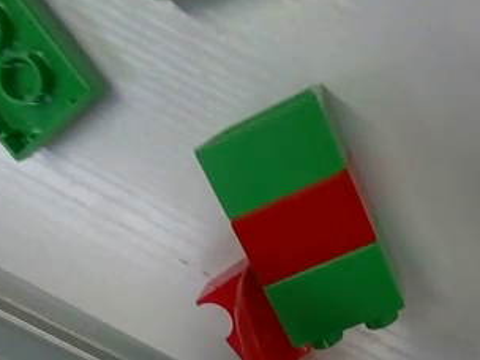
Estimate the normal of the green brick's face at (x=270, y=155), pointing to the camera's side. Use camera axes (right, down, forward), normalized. x=-0.19, y=0.18, z=-0.97
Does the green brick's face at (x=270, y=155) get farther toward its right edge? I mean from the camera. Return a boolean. False
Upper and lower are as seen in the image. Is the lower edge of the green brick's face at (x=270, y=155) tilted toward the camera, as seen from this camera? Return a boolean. False
